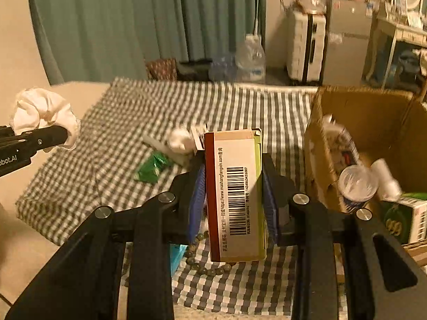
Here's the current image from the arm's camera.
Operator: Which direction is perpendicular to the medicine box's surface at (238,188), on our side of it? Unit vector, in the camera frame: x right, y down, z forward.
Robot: (-0.14, -0.05, -0.99)
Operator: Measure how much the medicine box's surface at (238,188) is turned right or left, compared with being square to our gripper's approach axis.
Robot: 3 degrees left
